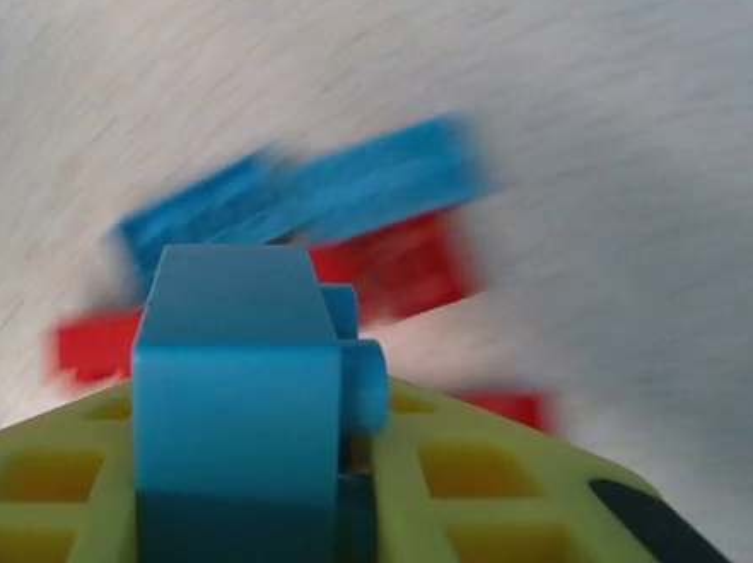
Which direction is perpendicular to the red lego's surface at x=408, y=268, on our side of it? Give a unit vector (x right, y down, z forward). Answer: x=0.10, y=-0.11, z=-0.99
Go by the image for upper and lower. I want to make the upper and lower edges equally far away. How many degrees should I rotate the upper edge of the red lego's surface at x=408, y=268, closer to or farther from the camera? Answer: Turn it 8 degrees closer to the camera
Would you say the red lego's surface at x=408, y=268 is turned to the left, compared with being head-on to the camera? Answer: Nope
